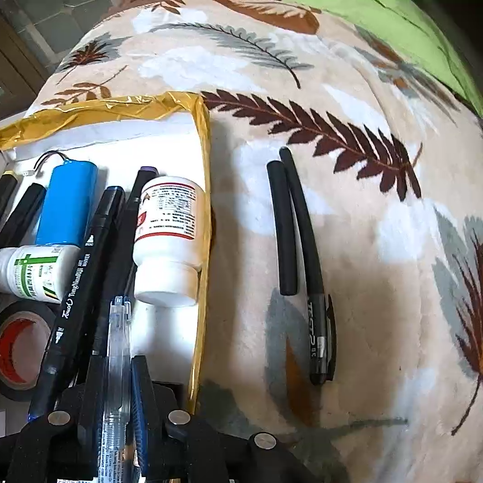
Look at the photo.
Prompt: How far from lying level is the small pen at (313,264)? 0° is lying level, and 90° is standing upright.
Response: 1°

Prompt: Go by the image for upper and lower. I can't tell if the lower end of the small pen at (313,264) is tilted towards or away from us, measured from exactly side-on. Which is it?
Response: Towards

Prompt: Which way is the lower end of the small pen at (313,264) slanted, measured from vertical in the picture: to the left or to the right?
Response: Right

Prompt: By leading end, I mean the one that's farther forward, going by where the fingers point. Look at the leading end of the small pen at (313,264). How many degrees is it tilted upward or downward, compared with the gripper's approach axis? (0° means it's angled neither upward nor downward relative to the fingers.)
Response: 62° up

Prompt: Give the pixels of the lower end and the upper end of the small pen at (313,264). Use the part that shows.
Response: (322,384) and (280,147)

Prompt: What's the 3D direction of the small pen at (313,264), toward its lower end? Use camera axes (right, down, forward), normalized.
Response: (0.11, 0.90, -0.41)

